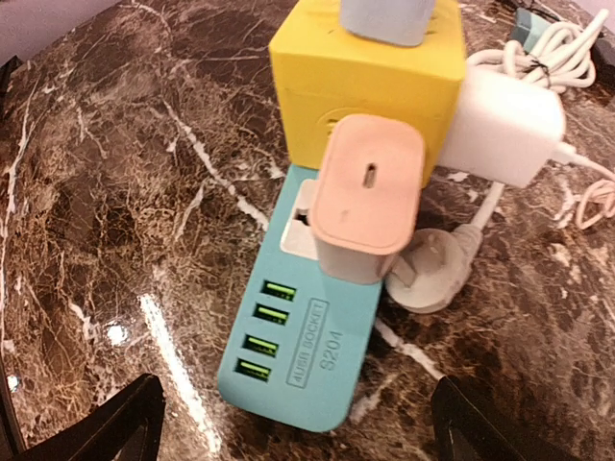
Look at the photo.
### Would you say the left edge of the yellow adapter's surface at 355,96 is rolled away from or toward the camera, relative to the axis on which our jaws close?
Away from the camera

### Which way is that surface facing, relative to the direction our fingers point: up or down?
Down

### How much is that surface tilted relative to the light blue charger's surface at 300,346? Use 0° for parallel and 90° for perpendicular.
87°

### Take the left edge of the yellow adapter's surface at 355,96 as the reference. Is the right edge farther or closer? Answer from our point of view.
Closer

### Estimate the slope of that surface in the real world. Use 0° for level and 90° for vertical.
87°

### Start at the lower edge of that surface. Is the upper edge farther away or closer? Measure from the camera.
Closer

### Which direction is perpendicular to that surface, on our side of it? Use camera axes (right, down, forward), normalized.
x=-0.30, y=0.86, z=-0.41

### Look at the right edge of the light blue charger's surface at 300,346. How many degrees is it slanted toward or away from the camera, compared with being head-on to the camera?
Toward the camera by 5°

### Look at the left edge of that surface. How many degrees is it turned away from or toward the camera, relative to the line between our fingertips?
Away from the camera by 5°

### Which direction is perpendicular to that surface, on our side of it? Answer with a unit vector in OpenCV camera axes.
x=-0.07, y=-0.40, z=-0.91

